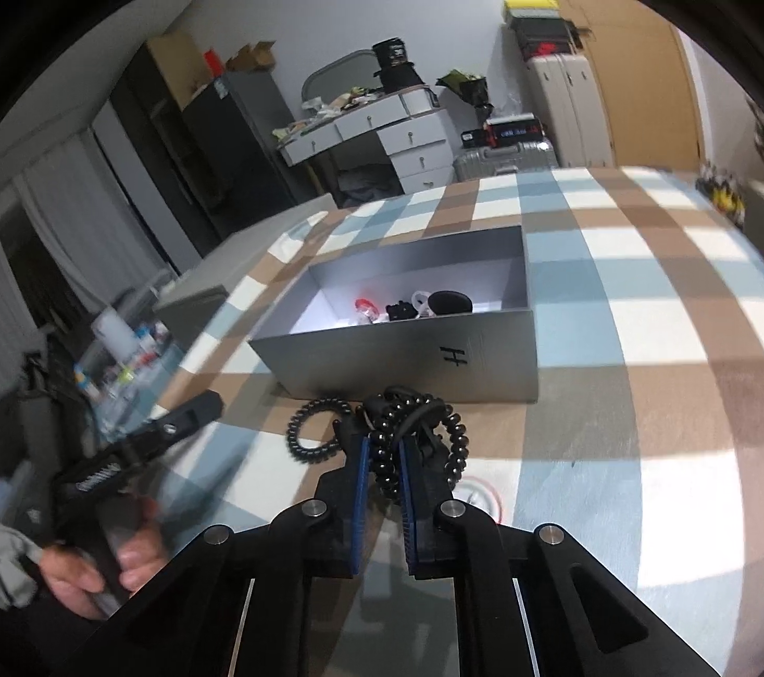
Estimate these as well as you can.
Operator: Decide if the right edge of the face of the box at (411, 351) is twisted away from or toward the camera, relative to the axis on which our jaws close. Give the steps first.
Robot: Normal (right, down, forward): [-0.32, 0.67, -0.67]
Line between the fingertips: [1.00, 0.00, 0.00]
Result: toward
